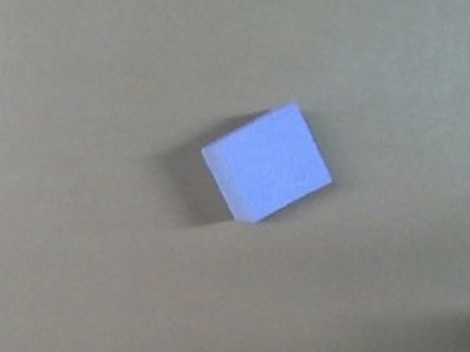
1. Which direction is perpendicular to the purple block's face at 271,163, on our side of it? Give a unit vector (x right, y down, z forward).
(0.18, -0.02, -0.98)
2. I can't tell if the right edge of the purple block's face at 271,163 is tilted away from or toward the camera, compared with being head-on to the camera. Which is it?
Away from the camera.
